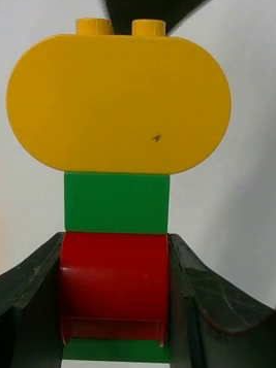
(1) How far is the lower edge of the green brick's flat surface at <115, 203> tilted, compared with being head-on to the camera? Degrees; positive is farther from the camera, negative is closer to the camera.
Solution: 23
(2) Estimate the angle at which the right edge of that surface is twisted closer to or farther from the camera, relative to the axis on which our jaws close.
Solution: 2 degrees closer
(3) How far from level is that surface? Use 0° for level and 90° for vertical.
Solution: 36 degrees
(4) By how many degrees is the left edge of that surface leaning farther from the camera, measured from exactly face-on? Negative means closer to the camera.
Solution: 5
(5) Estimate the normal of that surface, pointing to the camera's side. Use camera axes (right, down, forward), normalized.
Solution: [-0.02, 0.34, -0.94]
